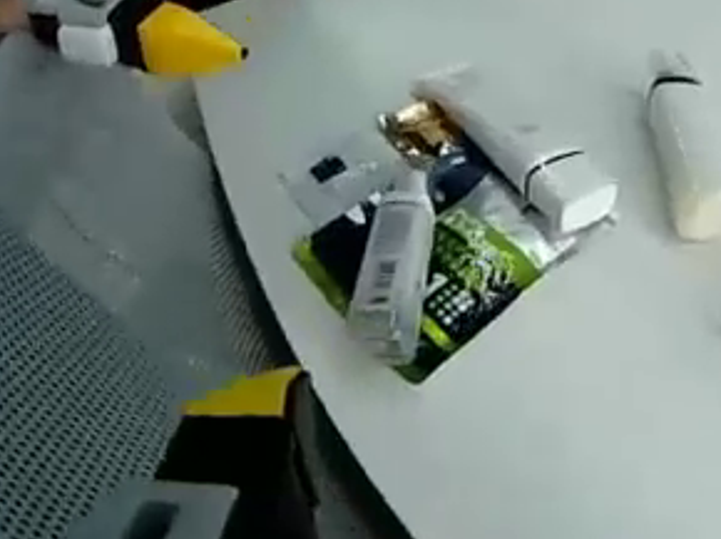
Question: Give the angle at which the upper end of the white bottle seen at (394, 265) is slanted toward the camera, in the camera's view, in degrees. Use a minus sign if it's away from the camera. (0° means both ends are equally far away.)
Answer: -39

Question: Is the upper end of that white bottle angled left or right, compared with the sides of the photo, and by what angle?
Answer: 12° right

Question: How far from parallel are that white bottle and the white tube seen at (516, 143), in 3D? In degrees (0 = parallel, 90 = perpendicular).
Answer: 33°

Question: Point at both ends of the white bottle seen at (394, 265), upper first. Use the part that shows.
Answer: (416, 169) and (377, 361)

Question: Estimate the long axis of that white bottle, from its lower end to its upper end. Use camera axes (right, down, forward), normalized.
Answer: x=0.22, y=-0.78, z=0.59

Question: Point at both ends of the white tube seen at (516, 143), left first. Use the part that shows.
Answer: (432, 64) and (602, 221)

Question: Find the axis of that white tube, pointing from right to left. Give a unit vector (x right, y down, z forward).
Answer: x=-0.33, y=-0.65, z=0.69

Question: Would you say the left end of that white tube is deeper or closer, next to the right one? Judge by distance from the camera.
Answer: deeper

